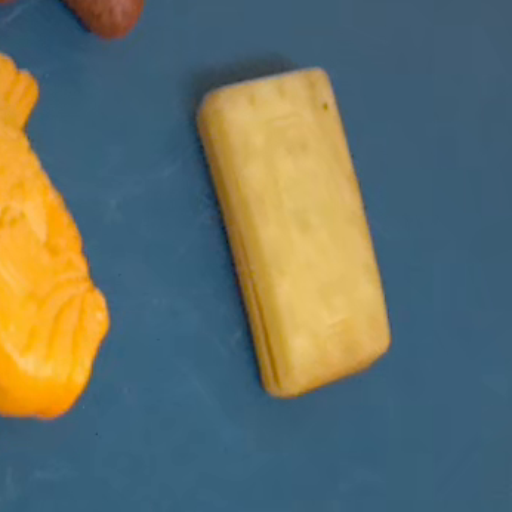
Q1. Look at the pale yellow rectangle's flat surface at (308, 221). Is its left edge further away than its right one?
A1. No

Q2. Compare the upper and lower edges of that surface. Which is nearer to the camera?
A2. Lower

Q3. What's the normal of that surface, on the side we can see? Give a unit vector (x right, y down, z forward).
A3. (0.64, -0.36, -0.68)

